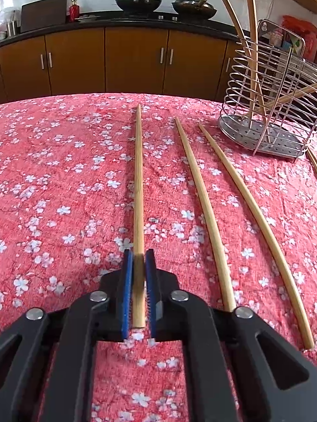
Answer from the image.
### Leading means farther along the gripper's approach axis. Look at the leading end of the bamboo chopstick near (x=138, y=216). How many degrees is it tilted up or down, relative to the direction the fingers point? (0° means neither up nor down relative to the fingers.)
Up by 35°.

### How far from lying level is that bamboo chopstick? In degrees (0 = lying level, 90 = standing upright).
1°.

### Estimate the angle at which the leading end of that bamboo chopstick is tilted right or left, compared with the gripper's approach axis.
0°.

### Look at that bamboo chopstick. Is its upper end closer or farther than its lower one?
Farther.

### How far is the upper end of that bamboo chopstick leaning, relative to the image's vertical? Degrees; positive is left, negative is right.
0

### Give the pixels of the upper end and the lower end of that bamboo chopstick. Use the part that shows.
(x=138, y=104) and (x=138, y=327)

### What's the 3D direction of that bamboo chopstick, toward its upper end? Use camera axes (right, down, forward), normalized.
(-0.06, -0.79, 0.61)

